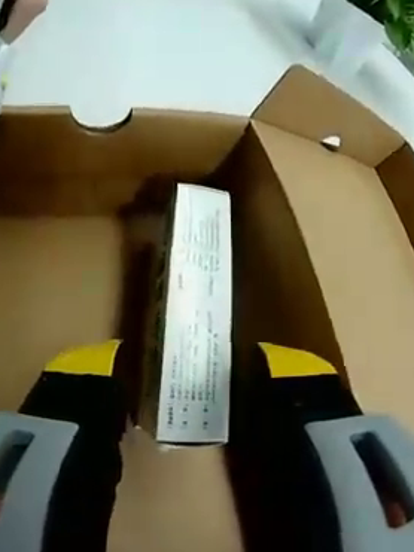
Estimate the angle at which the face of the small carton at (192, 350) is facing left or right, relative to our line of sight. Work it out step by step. Normal (right, down, forward): (0.38, -0.38, -0.85)
Result: right by 20 degrees
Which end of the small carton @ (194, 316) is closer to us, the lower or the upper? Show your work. Ends: upper (202, 184); lower (183, 445)
Axis, lower to upper (right, down, forward): (0.04, -0.91, 0.40)
Result: the lower end
